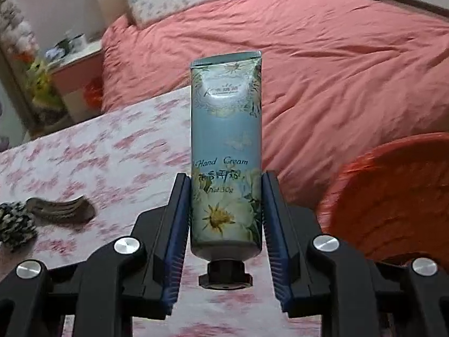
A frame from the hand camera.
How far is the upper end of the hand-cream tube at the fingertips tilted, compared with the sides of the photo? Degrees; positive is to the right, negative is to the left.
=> 1
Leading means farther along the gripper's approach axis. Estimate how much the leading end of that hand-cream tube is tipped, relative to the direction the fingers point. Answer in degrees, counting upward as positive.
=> 40
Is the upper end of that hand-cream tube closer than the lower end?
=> No
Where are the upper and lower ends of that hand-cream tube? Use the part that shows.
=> (227, 51) and (225, 288)
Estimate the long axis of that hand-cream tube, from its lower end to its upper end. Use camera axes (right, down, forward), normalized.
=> [0.01, -0.92, 0.39]
